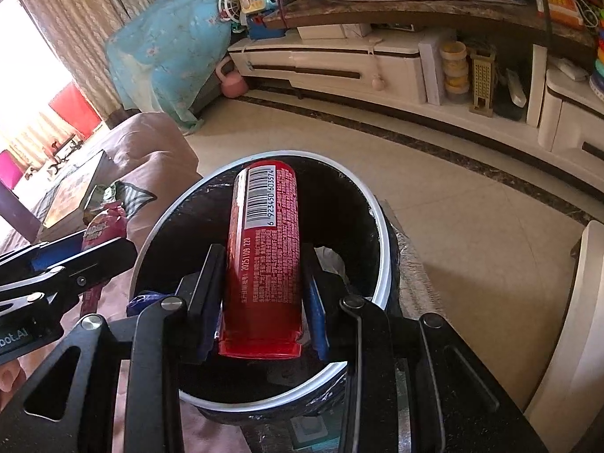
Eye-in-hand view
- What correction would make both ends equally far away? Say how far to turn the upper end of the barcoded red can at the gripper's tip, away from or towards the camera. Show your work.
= Ends: upper (266, 160); lower (260, 359)
Axis, lower to upper (right, down, forward): x=-0.05, y=-0.88, z=0.47
Result: Turn it towards the camera by 25 degrees
